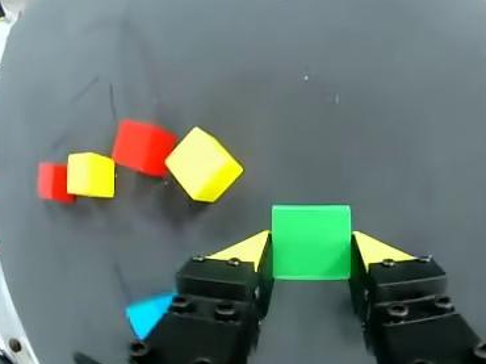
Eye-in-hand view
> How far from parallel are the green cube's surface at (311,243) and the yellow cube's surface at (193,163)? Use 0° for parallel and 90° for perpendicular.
13°
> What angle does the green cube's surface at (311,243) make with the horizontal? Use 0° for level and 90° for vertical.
14°
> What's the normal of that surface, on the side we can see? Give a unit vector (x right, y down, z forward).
[-0.25, -0.32, -0.92]
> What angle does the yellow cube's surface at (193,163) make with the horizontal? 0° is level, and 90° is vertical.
2°
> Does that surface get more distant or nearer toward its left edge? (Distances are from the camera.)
more distant
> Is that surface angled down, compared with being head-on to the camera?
no
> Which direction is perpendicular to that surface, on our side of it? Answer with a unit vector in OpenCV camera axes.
[-0.28, -0.09, -0.96]
